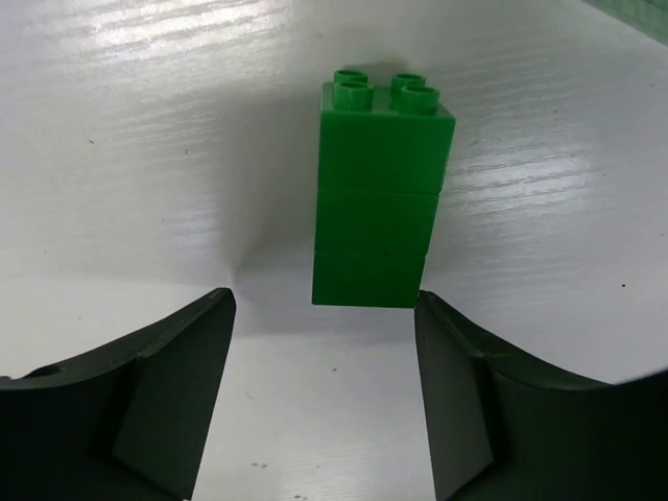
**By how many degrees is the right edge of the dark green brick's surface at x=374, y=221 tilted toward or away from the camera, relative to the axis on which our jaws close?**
0°.

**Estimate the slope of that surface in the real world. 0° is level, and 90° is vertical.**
2°.

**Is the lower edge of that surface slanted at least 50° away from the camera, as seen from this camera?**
No.

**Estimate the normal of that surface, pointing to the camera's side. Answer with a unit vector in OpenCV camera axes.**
[-0.01, 0.53, -0.85]

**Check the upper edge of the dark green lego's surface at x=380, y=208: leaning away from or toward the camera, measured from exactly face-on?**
Toward.

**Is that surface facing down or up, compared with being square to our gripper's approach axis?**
Up.

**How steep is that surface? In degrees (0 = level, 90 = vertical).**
2°.

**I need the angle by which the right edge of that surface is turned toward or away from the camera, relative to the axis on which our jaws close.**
0°.

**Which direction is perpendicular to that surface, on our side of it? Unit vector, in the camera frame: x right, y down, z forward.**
[-0.01, 0.52, -0.86]

